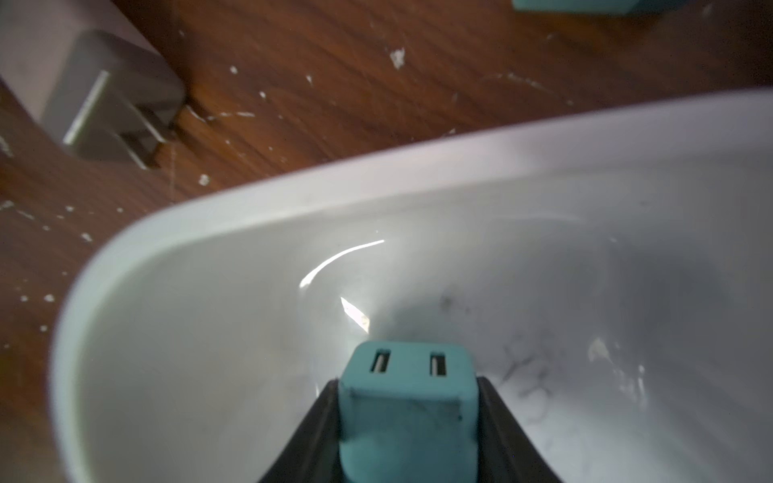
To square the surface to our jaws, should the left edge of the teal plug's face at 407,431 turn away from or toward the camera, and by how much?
turn it toward the camera by 6°
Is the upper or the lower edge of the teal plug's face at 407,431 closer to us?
upper
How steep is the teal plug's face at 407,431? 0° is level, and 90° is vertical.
9°
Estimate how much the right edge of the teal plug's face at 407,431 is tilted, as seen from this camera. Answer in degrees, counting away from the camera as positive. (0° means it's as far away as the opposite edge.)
-5
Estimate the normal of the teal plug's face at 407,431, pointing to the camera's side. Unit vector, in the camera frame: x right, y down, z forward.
(-0.13, 0.10, -0.99)
